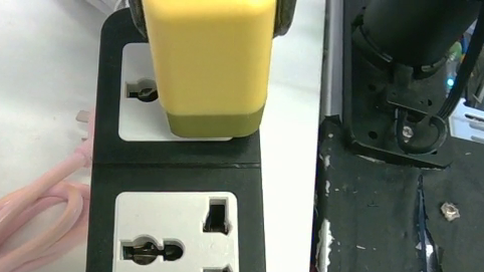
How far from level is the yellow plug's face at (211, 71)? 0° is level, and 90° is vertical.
89 deg
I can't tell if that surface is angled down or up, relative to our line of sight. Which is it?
down
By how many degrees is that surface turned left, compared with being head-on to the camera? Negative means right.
0
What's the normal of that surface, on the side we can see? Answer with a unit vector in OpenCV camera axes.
(0.03, 0.80, -0.60)
